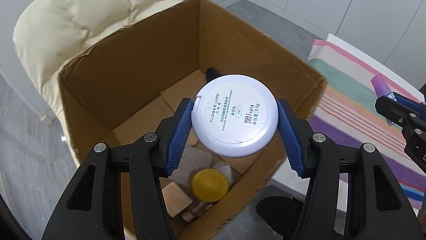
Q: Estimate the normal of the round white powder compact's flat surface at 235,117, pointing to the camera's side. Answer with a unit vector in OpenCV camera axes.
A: [-0.11, -0.24, -0.96]
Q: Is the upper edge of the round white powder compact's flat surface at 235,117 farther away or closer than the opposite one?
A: Farther away
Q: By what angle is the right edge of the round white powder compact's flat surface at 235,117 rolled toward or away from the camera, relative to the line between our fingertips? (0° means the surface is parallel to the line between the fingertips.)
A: Toward by 2 deg
